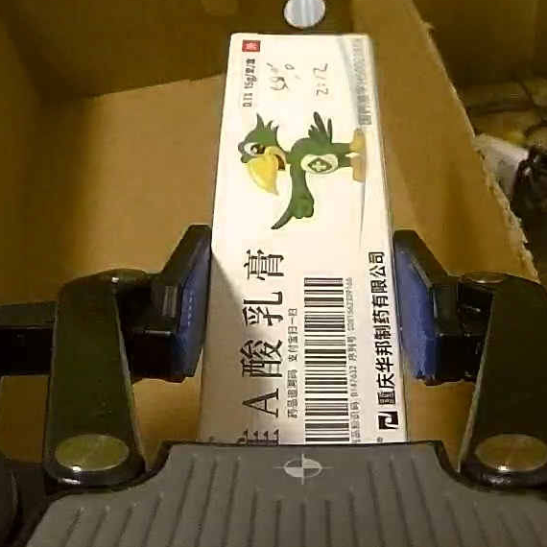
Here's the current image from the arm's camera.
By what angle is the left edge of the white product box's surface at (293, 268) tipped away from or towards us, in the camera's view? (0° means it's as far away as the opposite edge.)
away by 2°
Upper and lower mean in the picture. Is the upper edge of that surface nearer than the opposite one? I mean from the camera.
no
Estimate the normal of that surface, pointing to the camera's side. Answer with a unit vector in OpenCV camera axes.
(-0.05, -0.46, -0.89)
